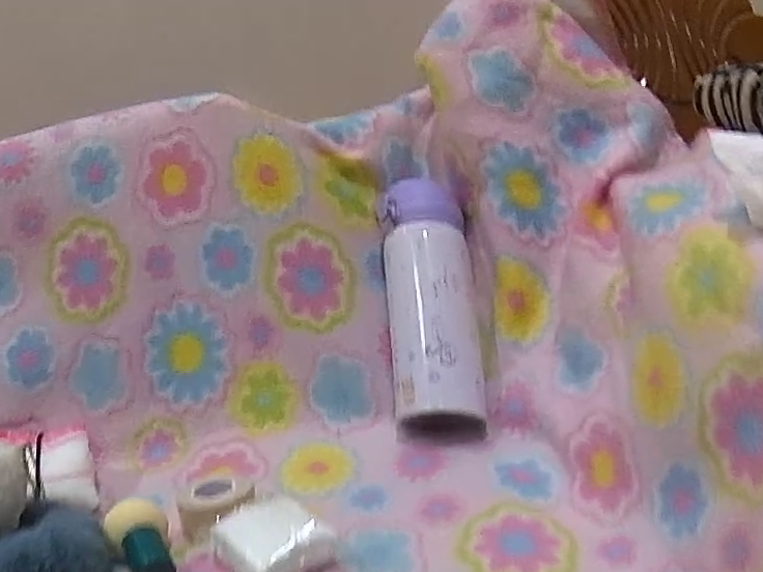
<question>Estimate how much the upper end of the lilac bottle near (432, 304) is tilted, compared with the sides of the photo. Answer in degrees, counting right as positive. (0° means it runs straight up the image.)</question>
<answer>-5</answer>
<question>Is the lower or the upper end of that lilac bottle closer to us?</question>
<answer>Lower.</answer>
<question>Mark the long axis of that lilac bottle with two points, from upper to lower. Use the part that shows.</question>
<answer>(417, 178) and (441, 433)</answer>
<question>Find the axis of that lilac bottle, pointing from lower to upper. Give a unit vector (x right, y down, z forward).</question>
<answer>[-0.04, -0.88, 0.46]</answer>
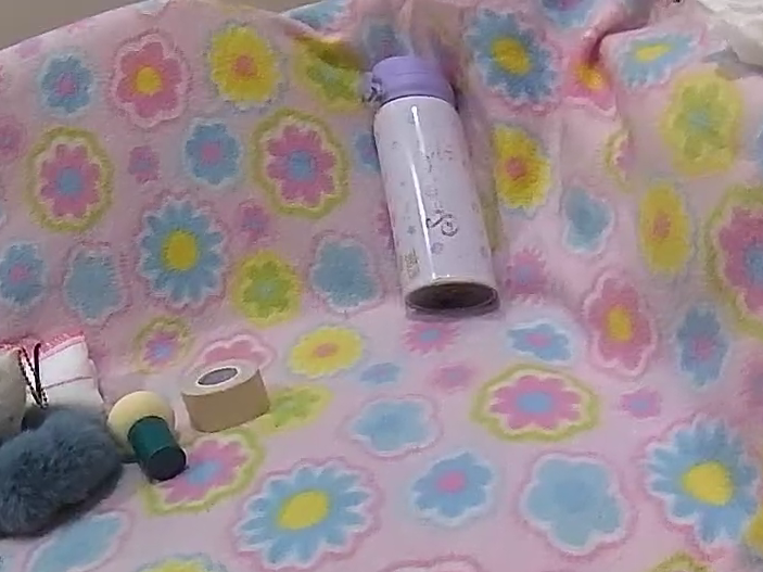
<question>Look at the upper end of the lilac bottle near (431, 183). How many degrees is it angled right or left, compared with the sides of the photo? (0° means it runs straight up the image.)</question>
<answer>12 degrees left.</answer>
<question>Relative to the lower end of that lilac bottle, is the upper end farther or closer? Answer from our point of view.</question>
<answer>Farther.</answer>
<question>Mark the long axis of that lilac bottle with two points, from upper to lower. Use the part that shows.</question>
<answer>(400, 56) and (454, 313)</answer>
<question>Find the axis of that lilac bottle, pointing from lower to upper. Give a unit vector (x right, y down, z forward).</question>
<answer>[-0.10, -0.92, 0.38]</answer>
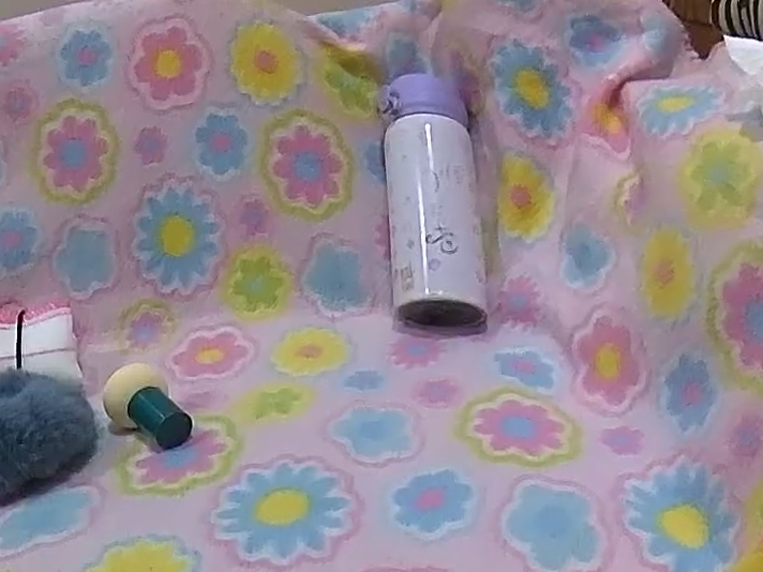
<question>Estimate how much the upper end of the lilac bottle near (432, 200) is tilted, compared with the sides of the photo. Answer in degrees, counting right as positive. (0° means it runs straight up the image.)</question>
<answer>-4</answer>
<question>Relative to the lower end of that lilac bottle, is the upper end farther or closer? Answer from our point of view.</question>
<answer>Farther.</answer>
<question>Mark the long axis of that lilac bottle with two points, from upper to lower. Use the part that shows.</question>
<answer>(421, 74) and (439, 328)</answer>
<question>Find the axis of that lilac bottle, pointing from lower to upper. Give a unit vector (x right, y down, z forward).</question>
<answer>[0.01, -0.92, 0.38]</answer>
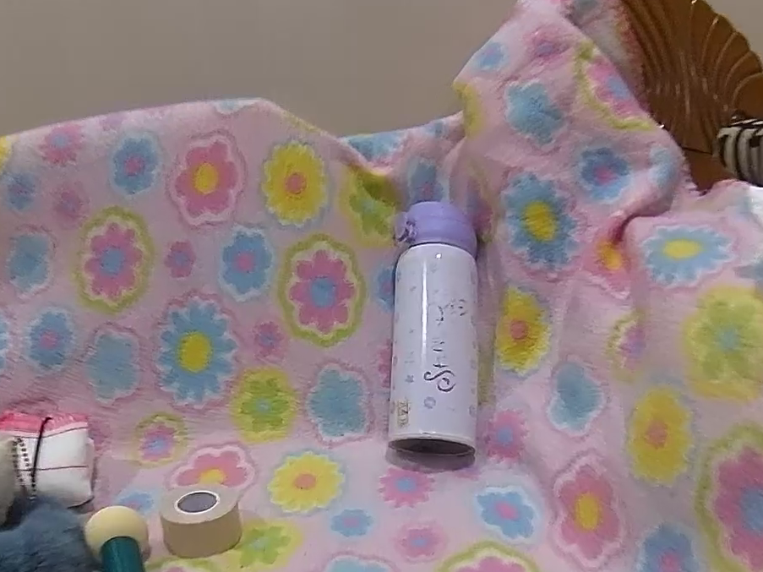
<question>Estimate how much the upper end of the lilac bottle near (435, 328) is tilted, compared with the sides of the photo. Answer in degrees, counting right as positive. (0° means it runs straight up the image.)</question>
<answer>3</answer>
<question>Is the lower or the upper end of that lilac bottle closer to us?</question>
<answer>Lower.</answer>
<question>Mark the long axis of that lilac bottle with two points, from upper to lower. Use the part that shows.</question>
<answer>(440, 200) and (426, 456)</answer>
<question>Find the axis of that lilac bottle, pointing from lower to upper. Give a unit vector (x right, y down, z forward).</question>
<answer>[0.08, -0.88, 0.46]</answer>
